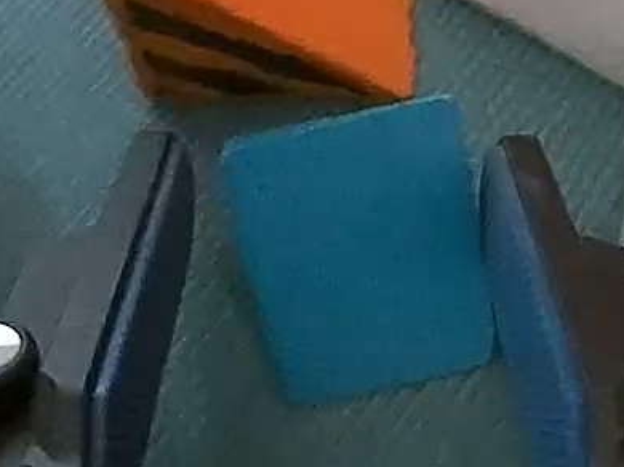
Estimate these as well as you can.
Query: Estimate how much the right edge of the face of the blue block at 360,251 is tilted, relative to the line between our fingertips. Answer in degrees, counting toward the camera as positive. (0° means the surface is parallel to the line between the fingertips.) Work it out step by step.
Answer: Normal (right, down, forward): [0.08, 0.33, -0.94]
Line between the fingertips: [1.00, 0.01, -0.02]
Result: -6
